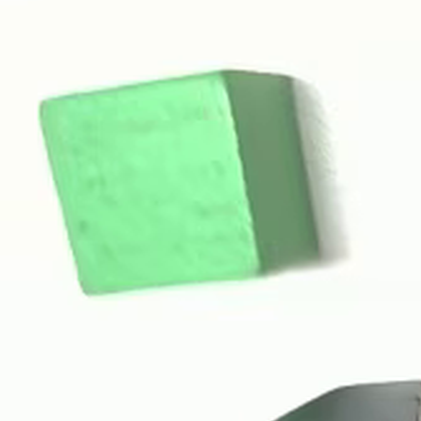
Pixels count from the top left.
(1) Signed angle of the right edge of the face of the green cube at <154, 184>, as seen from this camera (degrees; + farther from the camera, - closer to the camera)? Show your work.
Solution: Normal (right, down, forward): (-0.37, 0.08, -0.93)
Result: -25
